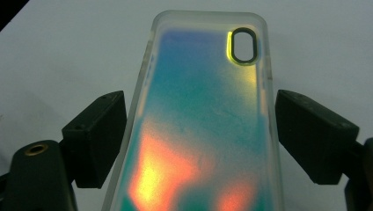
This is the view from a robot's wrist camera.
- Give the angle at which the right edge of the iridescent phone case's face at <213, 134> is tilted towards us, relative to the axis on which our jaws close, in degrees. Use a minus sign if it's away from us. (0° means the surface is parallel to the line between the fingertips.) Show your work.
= Normal (right, down, forward): x=-0.10, y=-0.48, z=-0.87
Line between the fingertips: x=1.00, y=0.01, z=0.01
Result: 6
